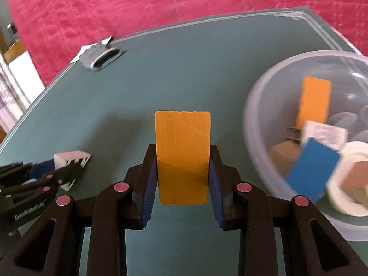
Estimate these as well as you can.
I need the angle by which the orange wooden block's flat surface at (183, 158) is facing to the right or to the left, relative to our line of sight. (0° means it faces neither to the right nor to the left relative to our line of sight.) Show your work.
Normal (right, down, forward): (0.00, 0.29, -0.96)
Result: 0 deg.
